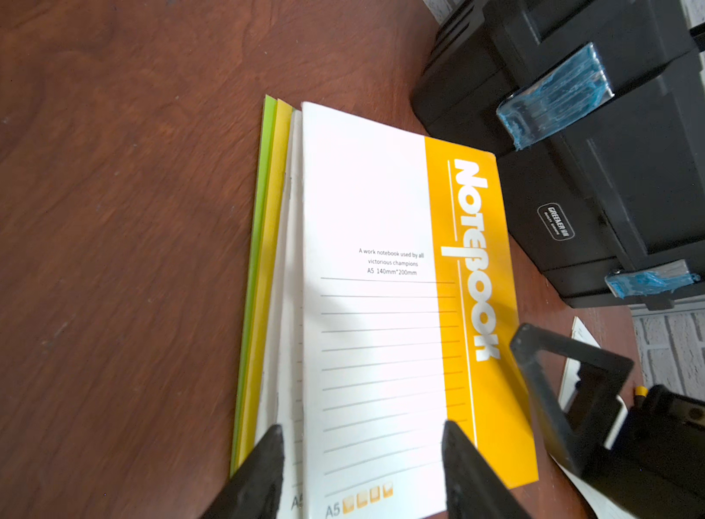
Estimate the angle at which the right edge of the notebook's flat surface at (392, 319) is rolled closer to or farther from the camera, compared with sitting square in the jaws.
27 degrees farther from the camera

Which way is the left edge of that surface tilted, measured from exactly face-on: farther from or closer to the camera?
closer to the camera

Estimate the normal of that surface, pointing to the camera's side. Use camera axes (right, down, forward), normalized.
(0.41, -0.24, -0.88)

